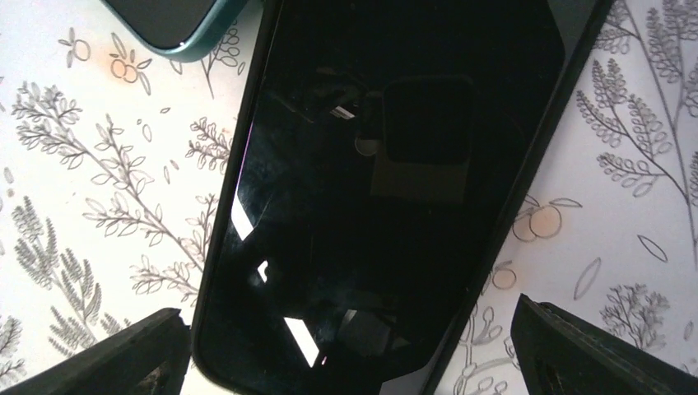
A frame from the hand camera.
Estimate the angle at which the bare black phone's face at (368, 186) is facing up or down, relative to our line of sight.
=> 11° down
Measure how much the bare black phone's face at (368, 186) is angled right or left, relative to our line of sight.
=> 5° left
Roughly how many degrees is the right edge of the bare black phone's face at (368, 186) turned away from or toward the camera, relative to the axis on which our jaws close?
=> 6° toward the camera
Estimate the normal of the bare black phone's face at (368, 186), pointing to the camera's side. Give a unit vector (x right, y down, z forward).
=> x=-0.13, y=0.21, z=-0.97
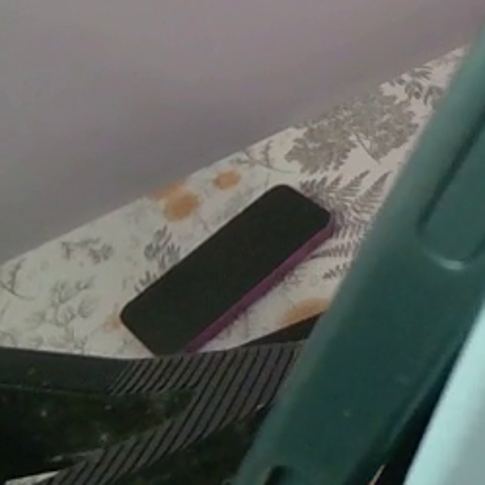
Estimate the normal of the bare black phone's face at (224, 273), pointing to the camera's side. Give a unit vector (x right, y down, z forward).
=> x=-0.39, y=-0.64, z=-0.66
